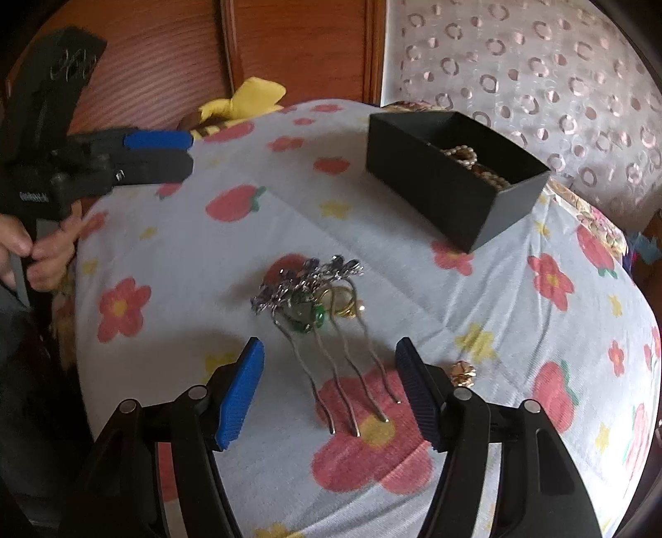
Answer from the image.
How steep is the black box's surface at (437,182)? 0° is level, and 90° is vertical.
89°
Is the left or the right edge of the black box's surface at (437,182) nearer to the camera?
The right edge
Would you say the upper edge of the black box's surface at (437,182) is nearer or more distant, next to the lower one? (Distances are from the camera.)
Nearer
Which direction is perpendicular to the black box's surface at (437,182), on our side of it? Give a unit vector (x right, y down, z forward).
[-0.87, 0.41, -0.28]
